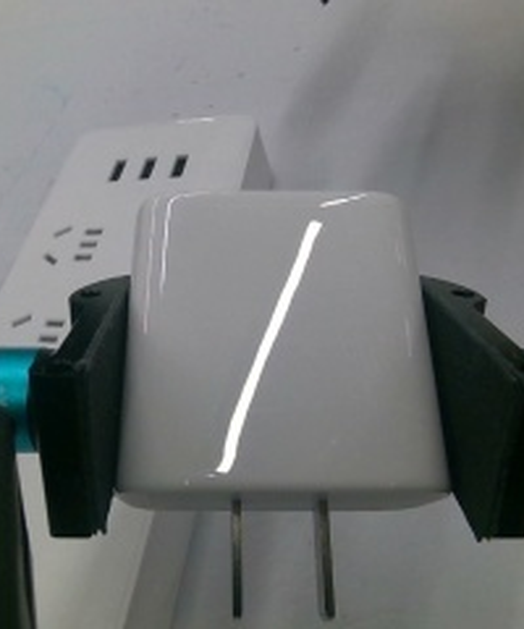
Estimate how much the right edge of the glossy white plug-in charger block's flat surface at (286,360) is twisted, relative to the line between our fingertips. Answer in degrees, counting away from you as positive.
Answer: 0
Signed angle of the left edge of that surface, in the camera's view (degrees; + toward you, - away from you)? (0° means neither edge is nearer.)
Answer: 7
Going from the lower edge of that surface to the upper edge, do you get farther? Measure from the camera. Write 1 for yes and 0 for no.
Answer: 1
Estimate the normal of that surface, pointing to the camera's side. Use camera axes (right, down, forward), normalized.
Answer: (0.07, -0.42, -0.91)
